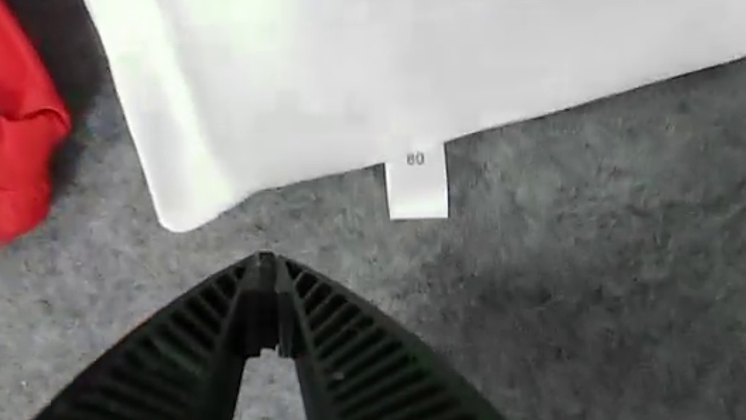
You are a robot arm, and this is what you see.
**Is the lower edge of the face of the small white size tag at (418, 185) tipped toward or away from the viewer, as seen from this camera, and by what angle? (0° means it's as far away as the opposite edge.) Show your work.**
Normal (right, down, forward): [0.08, 0.37, -0.92]
Result: 20 degrees away.

